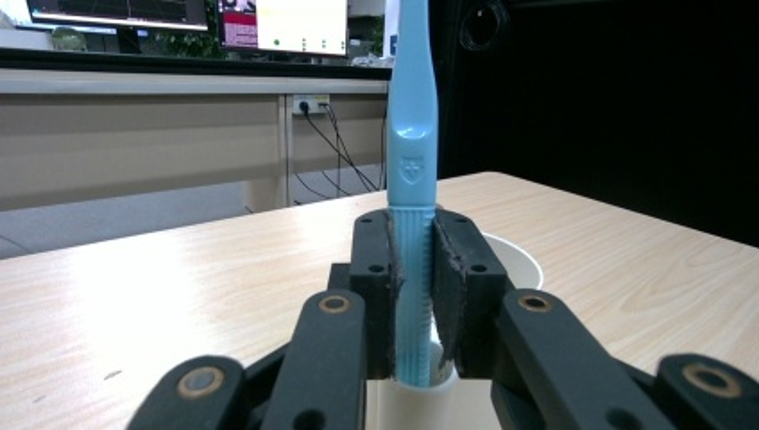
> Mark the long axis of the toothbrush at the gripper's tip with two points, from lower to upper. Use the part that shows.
(413, 385) and (415, 0)
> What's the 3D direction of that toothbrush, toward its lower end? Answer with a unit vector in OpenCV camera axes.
(0.01, 0.99, 0.16)
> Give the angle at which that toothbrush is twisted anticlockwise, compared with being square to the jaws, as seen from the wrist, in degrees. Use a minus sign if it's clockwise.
1
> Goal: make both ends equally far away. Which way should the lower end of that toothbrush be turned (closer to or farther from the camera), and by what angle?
turn it 8 degrees closer to the camera
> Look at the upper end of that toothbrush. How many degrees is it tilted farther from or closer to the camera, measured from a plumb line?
13 degrees farther
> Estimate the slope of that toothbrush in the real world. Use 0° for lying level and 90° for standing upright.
76 degrees
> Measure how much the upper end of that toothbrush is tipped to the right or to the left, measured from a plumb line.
5 degrees left
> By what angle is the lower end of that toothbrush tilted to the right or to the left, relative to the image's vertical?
0 degrees
